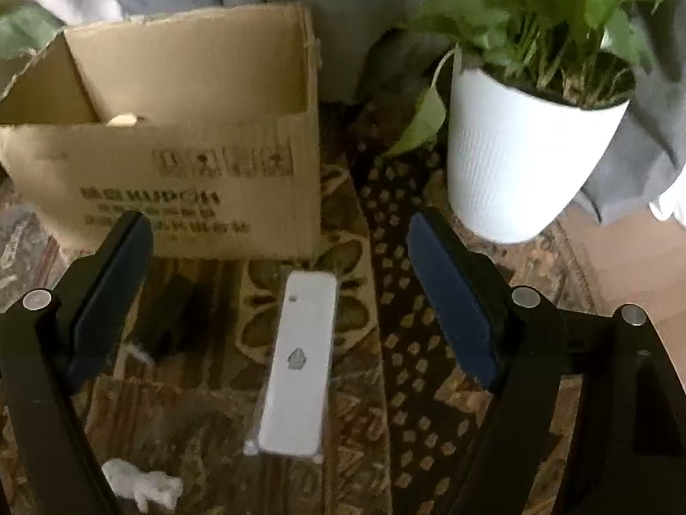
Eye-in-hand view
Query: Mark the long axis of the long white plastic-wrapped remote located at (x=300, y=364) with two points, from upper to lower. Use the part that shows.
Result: (x=313, y=271) and (x=285, y=455)
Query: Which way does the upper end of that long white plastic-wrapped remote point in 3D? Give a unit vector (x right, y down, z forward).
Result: x=0.05, y=-0.85, z=0.53
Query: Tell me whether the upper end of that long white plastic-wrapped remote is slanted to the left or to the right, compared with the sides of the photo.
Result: Right.
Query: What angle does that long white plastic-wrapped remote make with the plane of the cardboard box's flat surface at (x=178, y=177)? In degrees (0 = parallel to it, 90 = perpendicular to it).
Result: 83 degrees.
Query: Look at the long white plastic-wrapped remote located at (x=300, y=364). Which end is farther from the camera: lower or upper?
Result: Upper.
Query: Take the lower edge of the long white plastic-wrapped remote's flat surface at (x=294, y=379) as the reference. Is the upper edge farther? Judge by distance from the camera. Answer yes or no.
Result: Yes.
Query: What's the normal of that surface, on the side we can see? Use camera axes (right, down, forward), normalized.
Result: x=0.00, y=-0.53, z=-0.85
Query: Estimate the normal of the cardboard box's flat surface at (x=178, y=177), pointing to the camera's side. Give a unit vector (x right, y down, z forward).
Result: x=0.06, y=0.87, z=-0.49
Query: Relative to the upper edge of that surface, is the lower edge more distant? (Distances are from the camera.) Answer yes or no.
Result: Yes.
